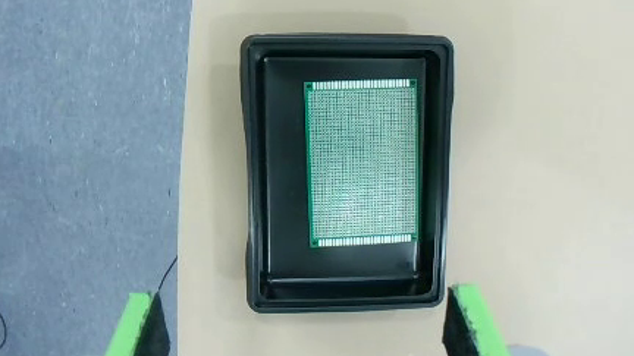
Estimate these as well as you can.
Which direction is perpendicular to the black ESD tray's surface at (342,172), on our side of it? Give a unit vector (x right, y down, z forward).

[0.05, 0.22, -0.97]

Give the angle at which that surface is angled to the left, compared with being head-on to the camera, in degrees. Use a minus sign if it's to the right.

-6

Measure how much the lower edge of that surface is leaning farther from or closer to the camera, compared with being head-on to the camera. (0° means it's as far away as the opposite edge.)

12° farther.

